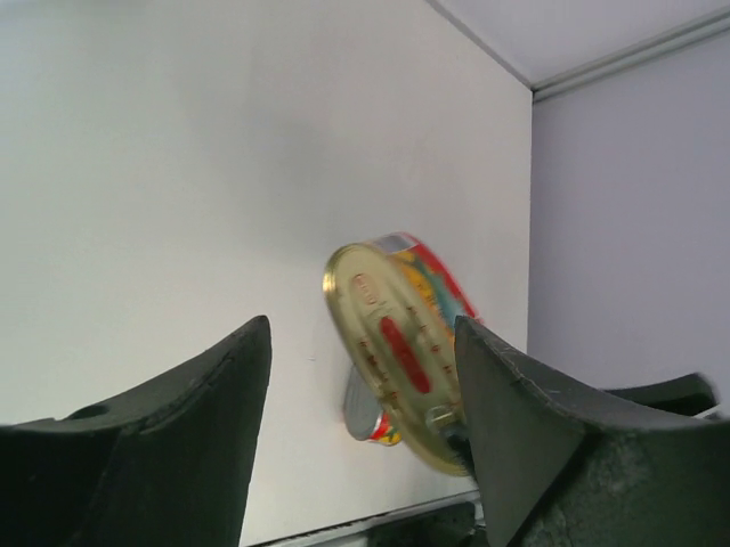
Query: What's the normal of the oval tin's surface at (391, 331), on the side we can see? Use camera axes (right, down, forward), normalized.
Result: x=-0.60, y=0.21, z=-0.77
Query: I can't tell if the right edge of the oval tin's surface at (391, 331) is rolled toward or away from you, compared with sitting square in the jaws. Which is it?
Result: toward me
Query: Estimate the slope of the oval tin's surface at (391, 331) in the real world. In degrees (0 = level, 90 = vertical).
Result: 80 degrees
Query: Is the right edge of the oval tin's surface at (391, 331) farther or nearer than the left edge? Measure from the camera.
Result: nearer
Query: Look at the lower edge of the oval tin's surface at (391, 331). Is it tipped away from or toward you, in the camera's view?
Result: away from me
